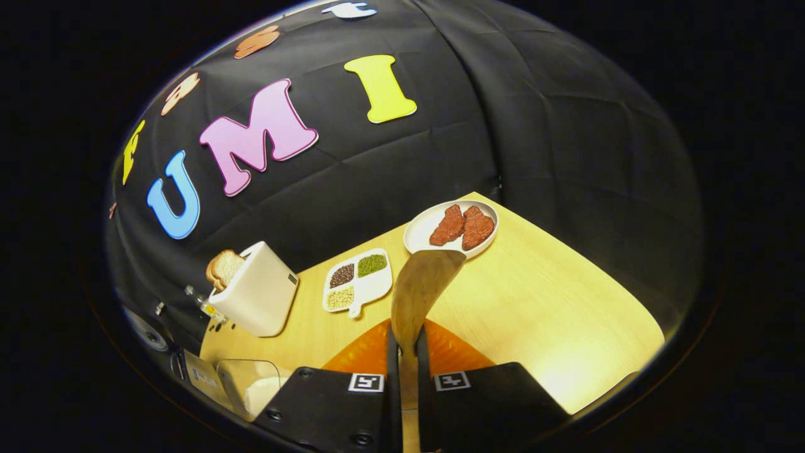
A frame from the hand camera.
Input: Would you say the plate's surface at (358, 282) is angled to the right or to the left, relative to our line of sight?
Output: left
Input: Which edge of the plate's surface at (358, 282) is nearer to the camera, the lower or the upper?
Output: lower
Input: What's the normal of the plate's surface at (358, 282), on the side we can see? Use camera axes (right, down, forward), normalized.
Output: (-0.39, -0.79, -0.47)
